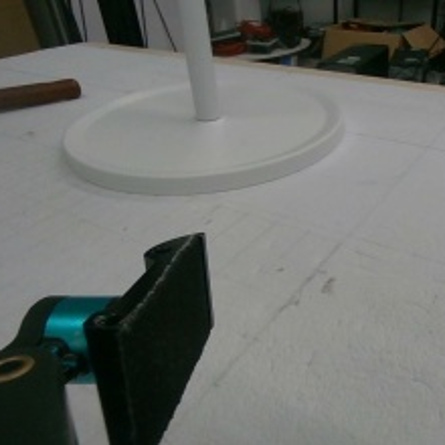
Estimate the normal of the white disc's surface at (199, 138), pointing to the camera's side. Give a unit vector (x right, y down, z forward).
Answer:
(-0.13, -0.83, -0.53)
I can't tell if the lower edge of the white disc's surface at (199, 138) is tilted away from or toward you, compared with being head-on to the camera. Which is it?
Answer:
Toward
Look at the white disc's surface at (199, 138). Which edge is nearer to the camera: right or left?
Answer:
Right
